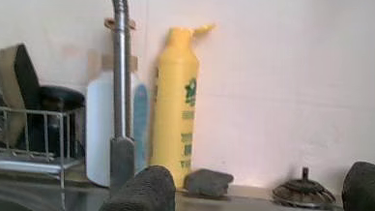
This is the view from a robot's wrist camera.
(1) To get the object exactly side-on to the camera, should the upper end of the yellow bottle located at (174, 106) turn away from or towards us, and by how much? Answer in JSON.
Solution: {"turn": "away", "degrees": 2}
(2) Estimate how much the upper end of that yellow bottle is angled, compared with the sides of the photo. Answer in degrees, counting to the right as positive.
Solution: 3
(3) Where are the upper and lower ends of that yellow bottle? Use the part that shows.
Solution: (179, 22) and (170, 187)
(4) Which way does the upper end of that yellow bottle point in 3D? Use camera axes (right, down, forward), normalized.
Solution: x=0.07, y=-1.00, z=-0.02
